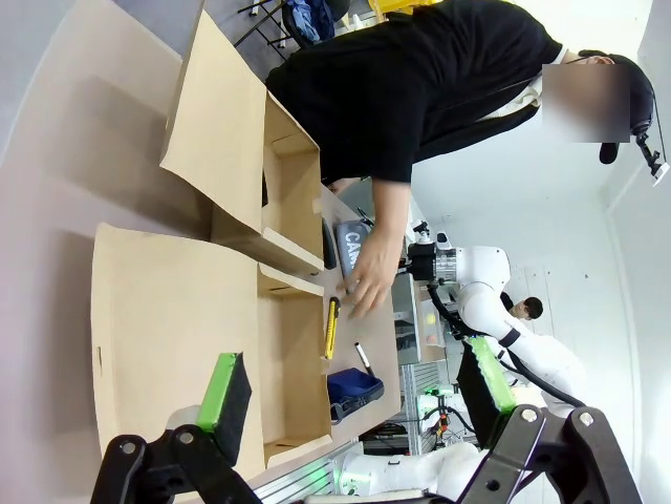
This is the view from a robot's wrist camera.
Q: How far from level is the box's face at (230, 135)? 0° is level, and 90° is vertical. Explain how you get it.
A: Normal (right, down, forward): [0.95, -0.14, -0.27]
Up: [0.91, -0.17, -0.38]
Result: 7 degrees.
